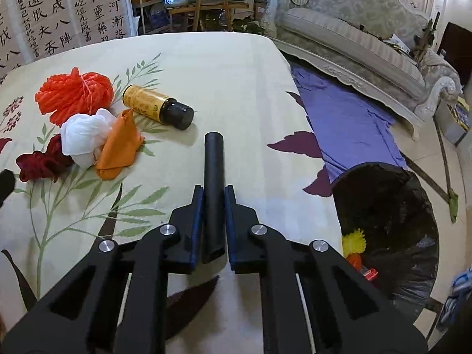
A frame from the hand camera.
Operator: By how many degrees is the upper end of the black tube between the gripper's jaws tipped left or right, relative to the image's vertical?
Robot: Left by 1°
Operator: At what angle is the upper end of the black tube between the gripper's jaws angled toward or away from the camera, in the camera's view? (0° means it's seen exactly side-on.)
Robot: Away from the camera by 27°
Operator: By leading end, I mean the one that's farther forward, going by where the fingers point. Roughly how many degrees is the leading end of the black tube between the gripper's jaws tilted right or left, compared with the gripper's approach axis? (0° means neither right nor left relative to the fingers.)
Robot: Left by 1°
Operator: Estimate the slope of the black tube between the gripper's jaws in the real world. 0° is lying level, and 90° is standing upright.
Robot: 1°
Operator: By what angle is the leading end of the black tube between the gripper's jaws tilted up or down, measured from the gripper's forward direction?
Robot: Up by 36°
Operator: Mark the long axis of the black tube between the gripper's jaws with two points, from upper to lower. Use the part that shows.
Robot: column 213, row 131 and column 215, row 263
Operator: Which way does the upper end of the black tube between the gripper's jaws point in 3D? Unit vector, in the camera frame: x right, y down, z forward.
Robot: (-0.07, -0.87, 0.49)
